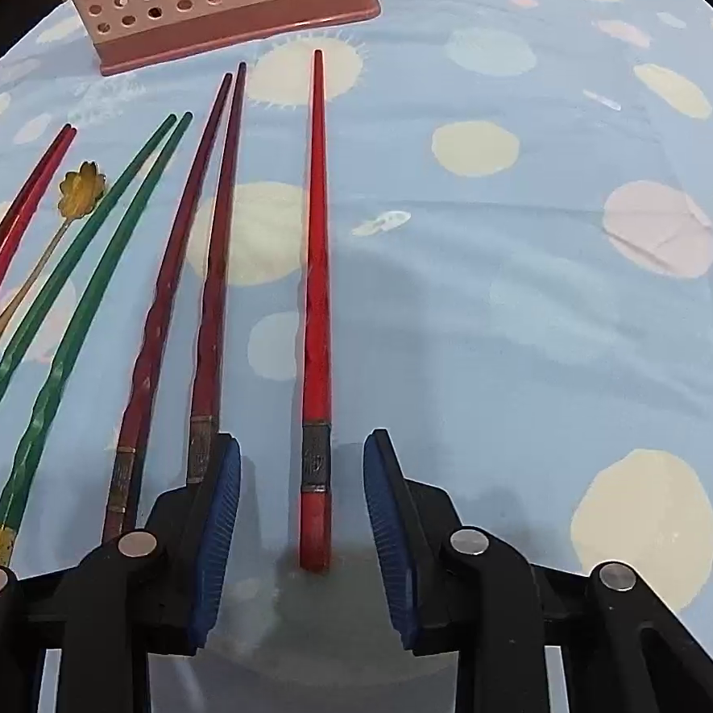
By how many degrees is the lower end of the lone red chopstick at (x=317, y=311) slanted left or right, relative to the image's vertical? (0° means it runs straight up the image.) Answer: 0 deg
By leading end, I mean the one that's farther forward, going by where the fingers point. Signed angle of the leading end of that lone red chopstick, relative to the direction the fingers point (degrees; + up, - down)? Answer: 44
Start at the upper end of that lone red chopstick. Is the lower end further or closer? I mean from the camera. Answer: Closer
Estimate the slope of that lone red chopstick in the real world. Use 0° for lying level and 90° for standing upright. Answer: 0 deg
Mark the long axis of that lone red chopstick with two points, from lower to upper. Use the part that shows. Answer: (x=314, y=573) and (x=317, y=50)
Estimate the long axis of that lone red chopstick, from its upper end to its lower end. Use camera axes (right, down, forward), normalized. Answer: x=0.03, y=0.88, z=-0.47
